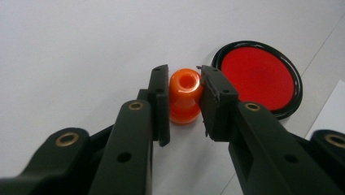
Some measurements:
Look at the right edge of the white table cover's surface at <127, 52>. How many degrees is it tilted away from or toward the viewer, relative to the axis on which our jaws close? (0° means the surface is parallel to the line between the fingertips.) away by 6°
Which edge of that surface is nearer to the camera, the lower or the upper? lower
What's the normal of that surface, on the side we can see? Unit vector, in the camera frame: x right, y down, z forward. [0.10, -0.45, -0.89]
